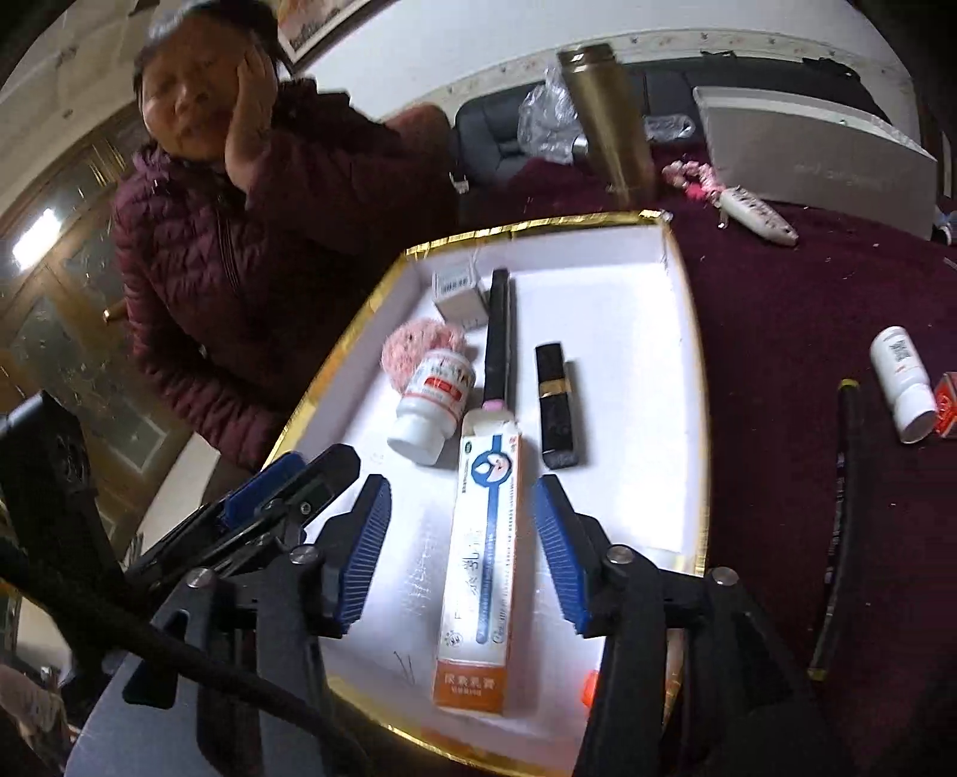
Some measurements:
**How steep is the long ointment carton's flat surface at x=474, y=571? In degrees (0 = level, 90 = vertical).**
3 degrees

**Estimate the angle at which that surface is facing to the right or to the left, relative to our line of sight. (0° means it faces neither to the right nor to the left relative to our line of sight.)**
to the left by 24 degrees

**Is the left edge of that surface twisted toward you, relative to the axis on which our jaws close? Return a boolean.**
false

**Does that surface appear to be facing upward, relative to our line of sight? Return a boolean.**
true

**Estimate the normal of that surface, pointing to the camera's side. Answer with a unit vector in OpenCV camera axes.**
[-0.39, -0.63, -0.67]

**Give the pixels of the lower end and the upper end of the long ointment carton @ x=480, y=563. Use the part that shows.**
x=465, y=711 and x=490, y=411

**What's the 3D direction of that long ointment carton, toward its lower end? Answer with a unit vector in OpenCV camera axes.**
[-0.06, 0.75, -0.66]

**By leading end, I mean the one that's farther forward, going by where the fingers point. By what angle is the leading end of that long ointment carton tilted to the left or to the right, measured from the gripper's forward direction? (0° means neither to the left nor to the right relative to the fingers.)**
to the right by 7 degrees

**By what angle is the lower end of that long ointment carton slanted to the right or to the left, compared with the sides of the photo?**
to the left by 5 degrees

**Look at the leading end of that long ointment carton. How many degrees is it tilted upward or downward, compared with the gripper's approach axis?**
upward by 34 degrees

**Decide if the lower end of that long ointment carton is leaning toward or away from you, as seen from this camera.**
toward me

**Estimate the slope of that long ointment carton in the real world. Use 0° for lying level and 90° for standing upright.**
1 degree

